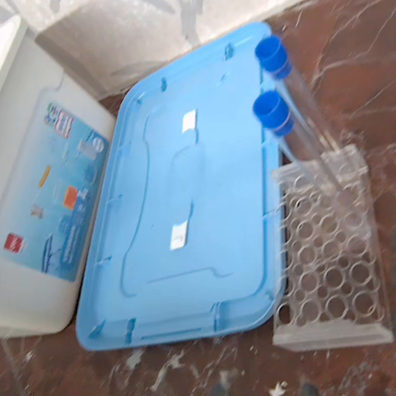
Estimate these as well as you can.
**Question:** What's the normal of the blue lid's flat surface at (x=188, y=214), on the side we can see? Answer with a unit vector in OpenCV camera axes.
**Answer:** x=-0.60, y=-0.40, z=-0.69

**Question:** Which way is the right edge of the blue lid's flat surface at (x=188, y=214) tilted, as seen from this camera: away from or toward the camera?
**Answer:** toward

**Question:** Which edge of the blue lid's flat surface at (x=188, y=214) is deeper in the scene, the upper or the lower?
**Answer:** upper

